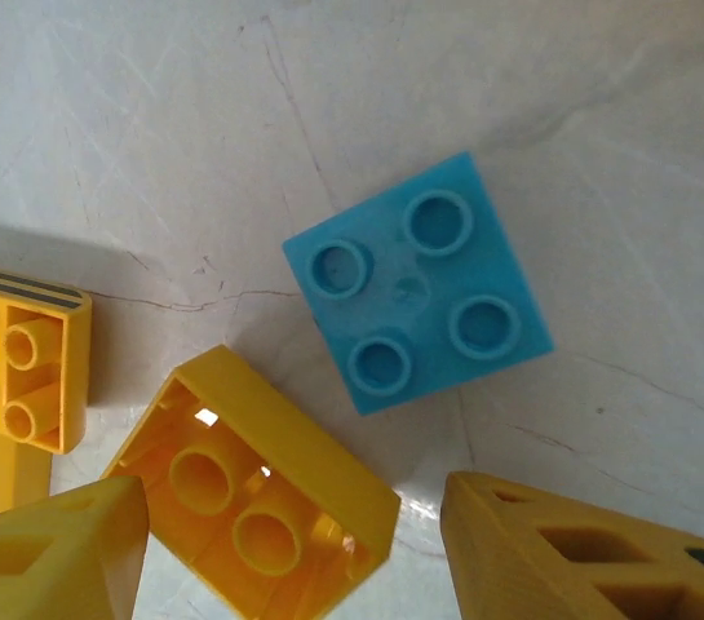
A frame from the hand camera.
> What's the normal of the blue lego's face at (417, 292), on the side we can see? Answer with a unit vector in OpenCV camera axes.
x=-0.24, y=0.14, z=-0.96
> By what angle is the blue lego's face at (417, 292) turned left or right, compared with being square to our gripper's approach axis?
Left by 22 degrees.
